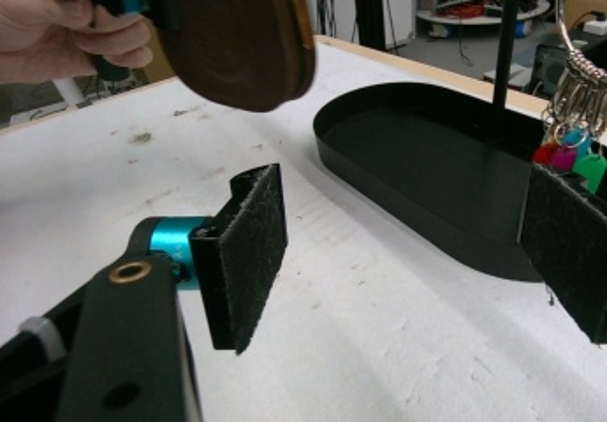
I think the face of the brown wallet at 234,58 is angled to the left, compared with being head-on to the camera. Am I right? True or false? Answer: true
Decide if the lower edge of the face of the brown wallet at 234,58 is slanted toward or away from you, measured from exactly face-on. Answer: away
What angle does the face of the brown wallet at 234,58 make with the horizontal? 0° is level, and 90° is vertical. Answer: 90 deg
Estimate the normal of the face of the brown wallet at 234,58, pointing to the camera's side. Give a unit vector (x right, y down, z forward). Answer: x=-0.56, y=0.60, z=-0.58
